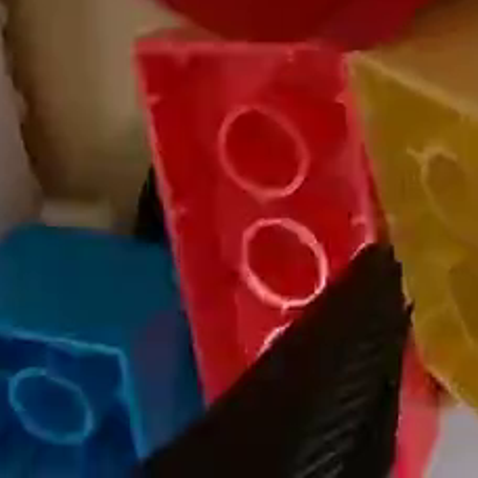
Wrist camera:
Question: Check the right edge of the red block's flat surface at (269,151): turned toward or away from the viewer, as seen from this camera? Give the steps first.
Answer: Normal (right, down, forward): (-0.57, 0.51, -0.65)
Result: Toward.

